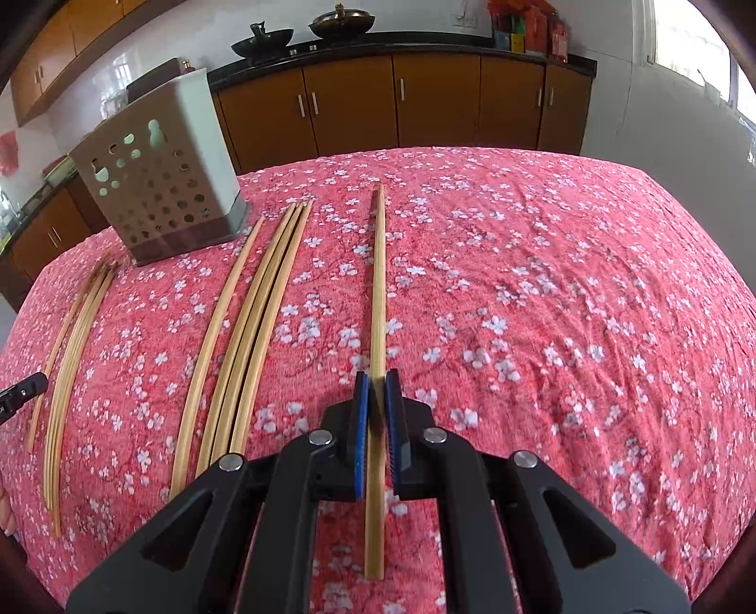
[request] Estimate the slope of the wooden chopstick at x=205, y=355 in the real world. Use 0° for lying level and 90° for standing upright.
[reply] 0 degrees
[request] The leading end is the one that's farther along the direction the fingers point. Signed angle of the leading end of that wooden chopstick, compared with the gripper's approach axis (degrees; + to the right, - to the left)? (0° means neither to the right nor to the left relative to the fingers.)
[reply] -1
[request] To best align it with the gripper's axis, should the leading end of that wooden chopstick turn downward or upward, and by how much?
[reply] turn it 36 degrees down
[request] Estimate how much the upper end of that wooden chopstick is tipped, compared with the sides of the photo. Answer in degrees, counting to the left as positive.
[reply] -17
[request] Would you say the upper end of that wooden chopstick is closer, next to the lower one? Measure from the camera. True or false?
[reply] false
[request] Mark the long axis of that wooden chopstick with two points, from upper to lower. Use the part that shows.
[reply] x=261, y=217 and x=175, y=499
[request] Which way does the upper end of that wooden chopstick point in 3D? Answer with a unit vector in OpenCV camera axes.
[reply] x=-0.02, y=-0.77, z=0.63
